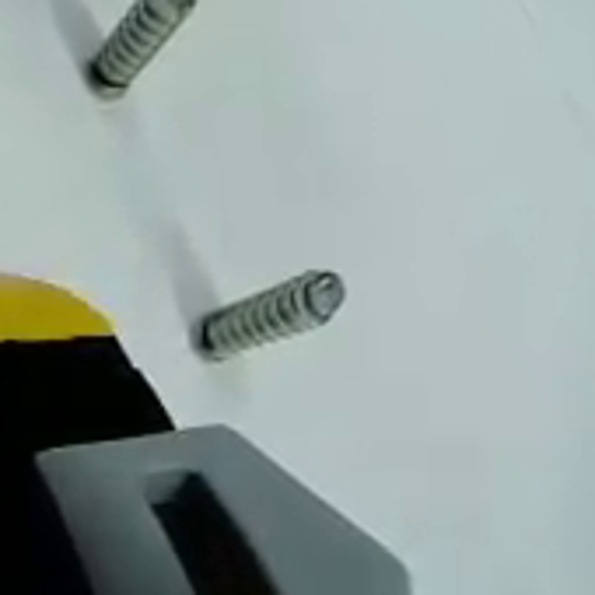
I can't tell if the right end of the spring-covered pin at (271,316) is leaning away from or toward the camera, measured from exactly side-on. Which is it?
Toward
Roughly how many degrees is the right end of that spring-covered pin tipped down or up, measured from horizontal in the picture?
21° up
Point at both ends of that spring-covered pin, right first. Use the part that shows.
(343,287) and (197,342)
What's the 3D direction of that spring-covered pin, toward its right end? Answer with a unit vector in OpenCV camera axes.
(0.64, -0.21, -0.74)
